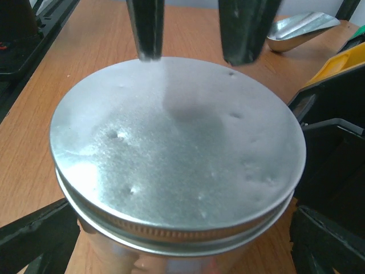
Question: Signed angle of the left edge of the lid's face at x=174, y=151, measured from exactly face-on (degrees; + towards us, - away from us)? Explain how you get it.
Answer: Normal (right, down, forward): [0.08, -0.66, -0.74]
Result: 4

